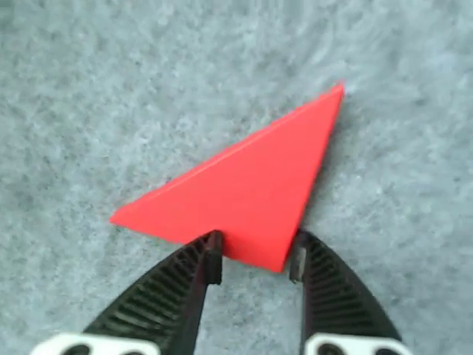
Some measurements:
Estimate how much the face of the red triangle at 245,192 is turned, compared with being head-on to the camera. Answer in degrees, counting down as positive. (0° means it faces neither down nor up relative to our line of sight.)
21
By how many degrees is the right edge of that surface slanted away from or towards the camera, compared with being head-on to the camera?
Towards the camera by 10 degrees.
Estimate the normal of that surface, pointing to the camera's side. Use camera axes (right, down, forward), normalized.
(-0.19, 0.31, -0.93)
